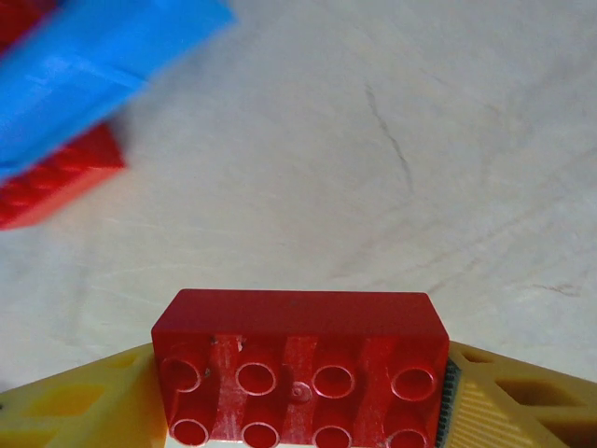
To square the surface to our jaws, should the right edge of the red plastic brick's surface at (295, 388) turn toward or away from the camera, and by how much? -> Turn it 4° away from the camera
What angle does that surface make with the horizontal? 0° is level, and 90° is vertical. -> 6°
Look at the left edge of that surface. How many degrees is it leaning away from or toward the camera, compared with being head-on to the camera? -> 5° away from the camera
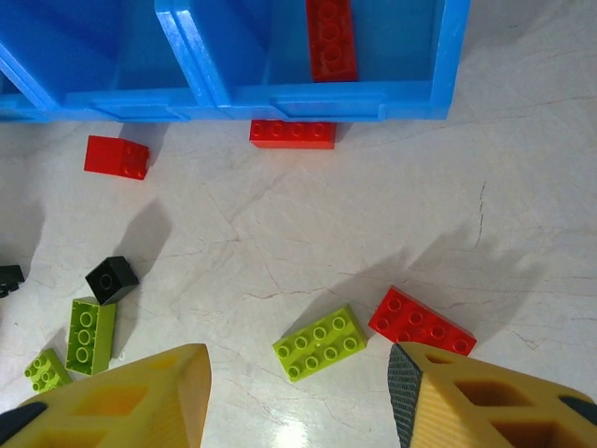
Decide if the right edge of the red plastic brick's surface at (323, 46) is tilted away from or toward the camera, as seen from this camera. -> Toward the camera
